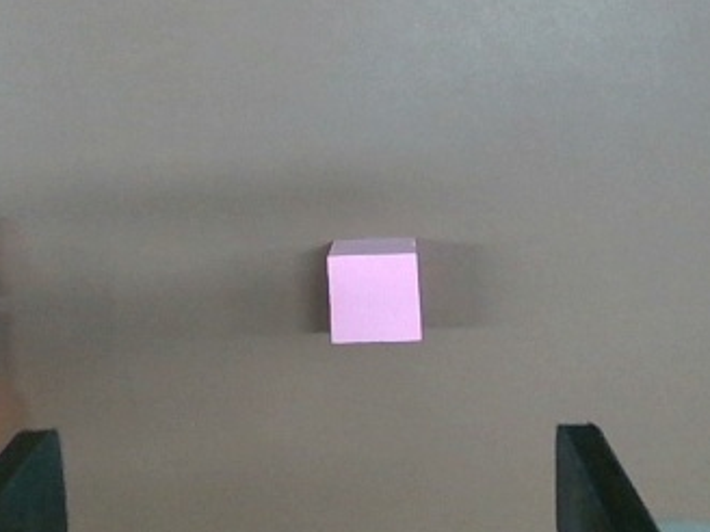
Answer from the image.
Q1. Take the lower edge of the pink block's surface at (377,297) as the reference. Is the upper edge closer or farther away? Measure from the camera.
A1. closer

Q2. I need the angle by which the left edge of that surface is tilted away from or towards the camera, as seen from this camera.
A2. 3° away

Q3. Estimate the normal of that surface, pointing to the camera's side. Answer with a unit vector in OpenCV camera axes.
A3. (-0.07, 0.23, -0.97)

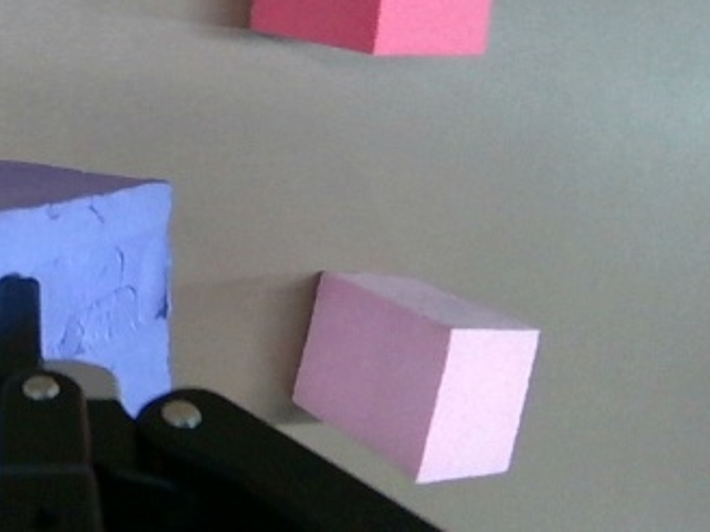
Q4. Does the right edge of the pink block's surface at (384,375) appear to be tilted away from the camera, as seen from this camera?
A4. no

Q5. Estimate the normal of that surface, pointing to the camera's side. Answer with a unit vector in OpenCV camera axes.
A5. (-0.62, -0.02, -0.78)

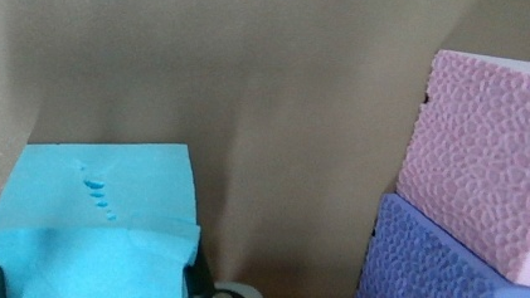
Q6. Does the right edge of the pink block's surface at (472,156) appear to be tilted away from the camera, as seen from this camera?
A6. no

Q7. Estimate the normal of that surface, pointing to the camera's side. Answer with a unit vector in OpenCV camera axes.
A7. (-0.93, -0.11, -0.35)

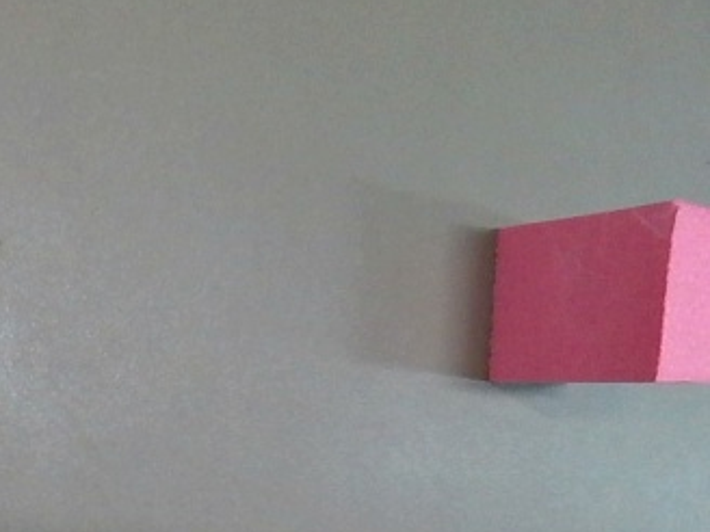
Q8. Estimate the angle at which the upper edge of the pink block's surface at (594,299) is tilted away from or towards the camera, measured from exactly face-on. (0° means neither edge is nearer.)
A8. 6° away

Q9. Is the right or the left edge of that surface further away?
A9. left

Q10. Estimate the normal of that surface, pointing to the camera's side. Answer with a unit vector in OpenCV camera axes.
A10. (-0.62, -0.11, -0.77)

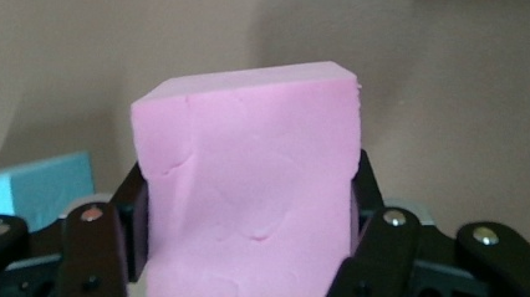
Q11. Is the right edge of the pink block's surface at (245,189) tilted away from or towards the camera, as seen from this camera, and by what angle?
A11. 2° towards

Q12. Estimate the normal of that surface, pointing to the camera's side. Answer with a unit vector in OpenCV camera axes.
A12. (0.00, 0.20, -0.98)

